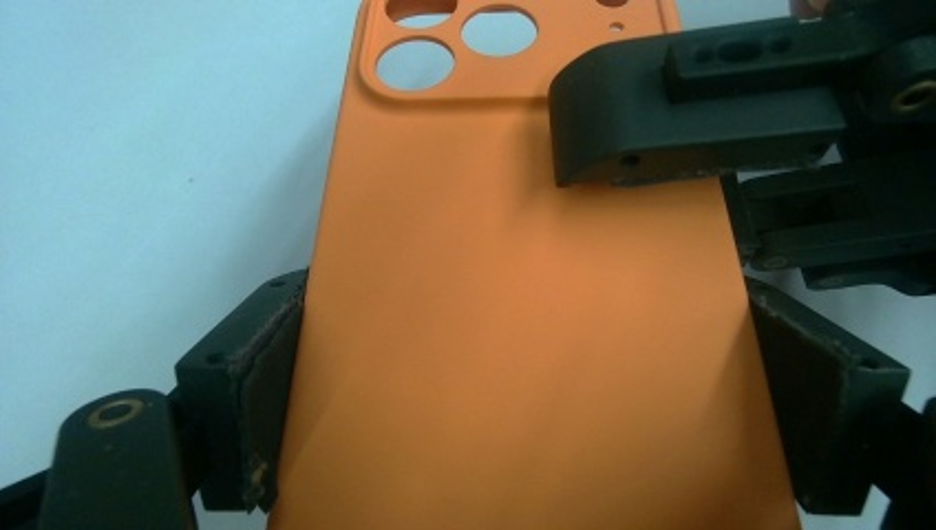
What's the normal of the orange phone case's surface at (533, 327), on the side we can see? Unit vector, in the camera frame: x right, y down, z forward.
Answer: [-0.06, -0.32, -0.94]
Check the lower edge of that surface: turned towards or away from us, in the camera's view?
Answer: towards
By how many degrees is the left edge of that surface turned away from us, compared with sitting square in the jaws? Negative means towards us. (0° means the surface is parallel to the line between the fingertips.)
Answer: 3
